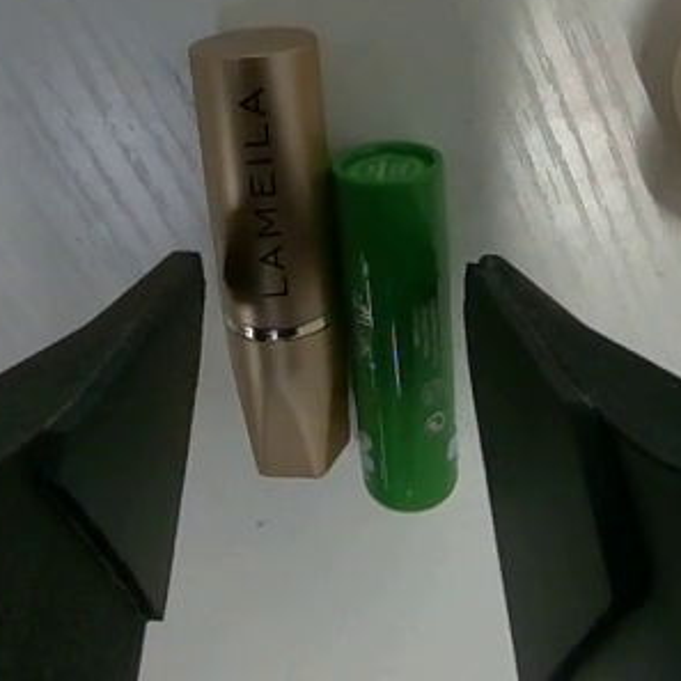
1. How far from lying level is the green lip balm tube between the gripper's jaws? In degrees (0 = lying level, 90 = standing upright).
1 deg
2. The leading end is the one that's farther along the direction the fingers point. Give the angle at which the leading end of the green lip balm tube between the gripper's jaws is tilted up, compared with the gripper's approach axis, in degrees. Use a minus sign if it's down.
60
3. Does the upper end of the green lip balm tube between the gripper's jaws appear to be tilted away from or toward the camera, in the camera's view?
toward the camera
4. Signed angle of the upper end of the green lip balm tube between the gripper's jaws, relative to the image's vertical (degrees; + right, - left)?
-6
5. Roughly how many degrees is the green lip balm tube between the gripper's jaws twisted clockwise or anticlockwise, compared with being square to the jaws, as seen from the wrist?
anticlockwise by 7 deg
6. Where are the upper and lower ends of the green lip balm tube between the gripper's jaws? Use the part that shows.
x=381, y=142 and x=421, y=510
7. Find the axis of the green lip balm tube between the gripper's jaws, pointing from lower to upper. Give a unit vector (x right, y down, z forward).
[-0.12, -0.85, -0.51]
